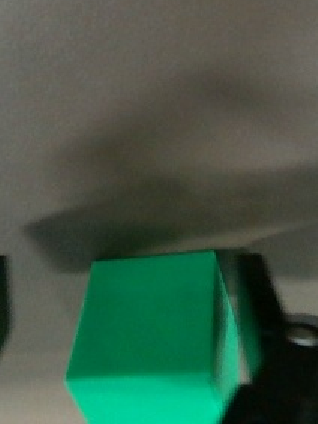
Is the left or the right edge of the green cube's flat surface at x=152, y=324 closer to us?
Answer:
the right edge
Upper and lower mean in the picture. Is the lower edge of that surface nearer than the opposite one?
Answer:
yes
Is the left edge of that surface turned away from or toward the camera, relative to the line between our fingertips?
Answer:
away from the camera
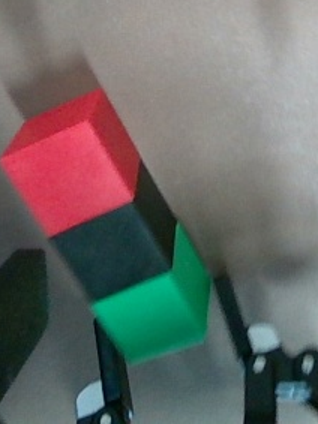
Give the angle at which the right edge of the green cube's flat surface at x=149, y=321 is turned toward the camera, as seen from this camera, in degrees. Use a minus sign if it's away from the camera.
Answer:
3
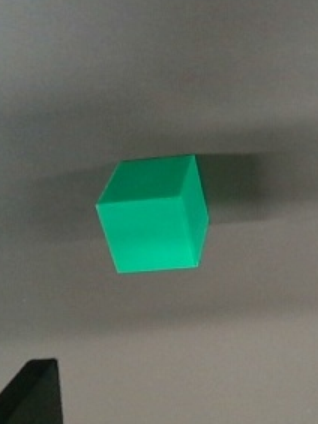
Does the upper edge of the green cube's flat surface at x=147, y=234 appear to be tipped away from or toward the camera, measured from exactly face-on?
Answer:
toward the camera
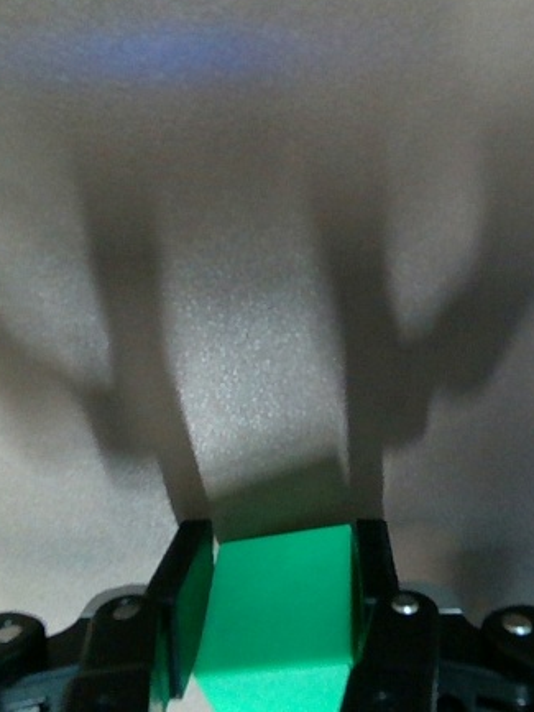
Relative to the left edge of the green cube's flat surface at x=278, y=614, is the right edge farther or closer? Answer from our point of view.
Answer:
closer
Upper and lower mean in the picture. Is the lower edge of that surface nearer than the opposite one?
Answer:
yes
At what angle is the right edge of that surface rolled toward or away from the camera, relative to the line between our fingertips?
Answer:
8 degrees toward the camera
